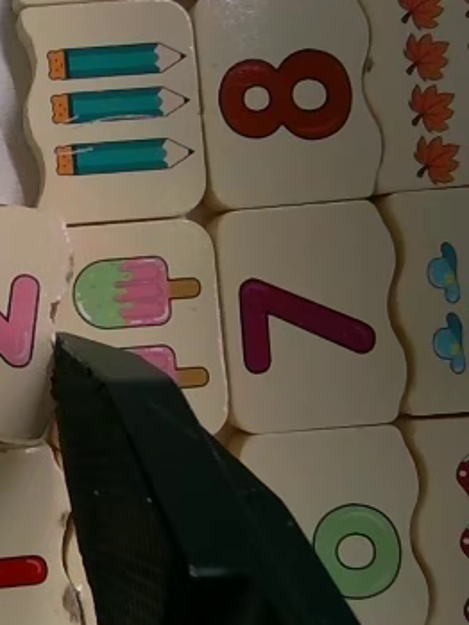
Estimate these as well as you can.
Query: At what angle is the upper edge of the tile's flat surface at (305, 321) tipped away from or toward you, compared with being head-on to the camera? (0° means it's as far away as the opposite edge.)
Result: Toward me by 1 degree.
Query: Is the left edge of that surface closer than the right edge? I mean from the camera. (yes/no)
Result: Yes.
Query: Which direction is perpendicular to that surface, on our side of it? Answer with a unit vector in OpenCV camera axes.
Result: (0.43, 0.01, -0.90)
